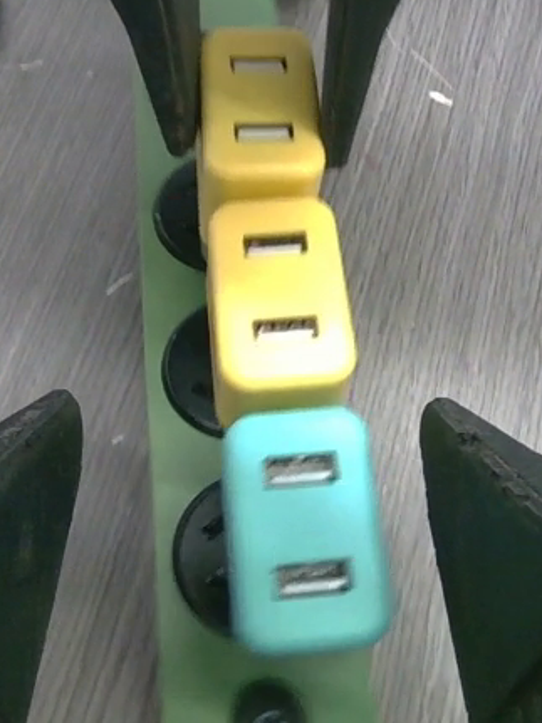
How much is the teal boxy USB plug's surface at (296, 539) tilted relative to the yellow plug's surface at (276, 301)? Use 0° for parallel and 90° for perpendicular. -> 6 deg
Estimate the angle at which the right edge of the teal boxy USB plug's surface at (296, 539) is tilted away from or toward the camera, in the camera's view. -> 7 deg away from the camera
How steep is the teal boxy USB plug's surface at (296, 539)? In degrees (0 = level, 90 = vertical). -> 7 deg
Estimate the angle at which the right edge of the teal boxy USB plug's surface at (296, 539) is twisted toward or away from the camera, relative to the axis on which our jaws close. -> 4 deg away from the camera
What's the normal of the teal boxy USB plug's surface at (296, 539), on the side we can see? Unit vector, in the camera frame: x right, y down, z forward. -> x=0.08, y=-0.29, z=-0.95
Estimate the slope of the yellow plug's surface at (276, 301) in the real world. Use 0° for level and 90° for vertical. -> 6 deg
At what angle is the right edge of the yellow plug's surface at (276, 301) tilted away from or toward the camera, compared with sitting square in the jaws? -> 2 deg away from the camera
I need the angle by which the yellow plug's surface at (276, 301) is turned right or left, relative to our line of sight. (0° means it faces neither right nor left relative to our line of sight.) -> 4 deg right
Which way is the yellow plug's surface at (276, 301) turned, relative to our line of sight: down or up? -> up
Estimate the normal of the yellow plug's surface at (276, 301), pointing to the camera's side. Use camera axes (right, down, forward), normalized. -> x=0.05, y=-0.38, z=-0.92
